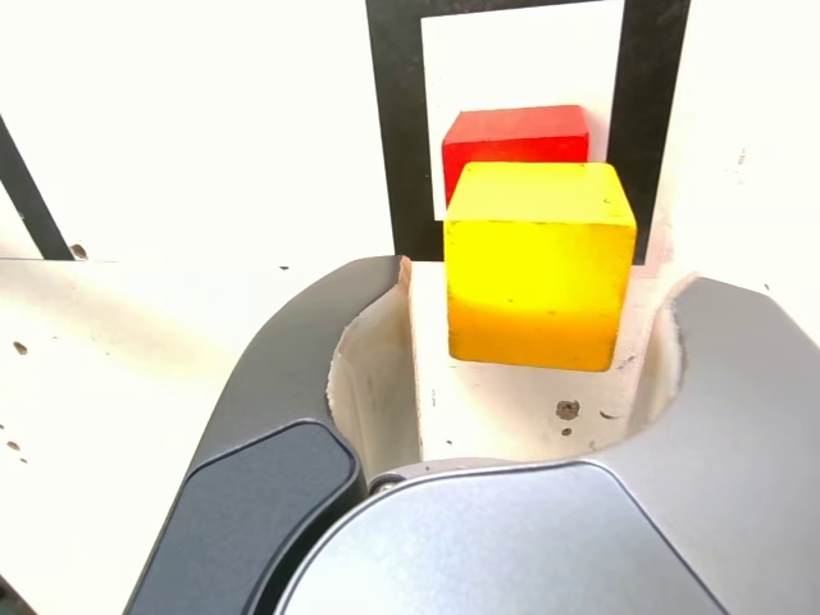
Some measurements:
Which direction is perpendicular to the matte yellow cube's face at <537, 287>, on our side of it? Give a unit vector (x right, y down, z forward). (-0.22, 0.48, -0.85)
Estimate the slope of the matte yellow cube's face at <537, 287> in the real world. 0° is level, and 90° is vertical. 3°
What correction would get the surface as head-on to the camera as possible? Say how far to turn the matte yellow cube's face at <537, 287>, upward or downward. Turn it up by 27°
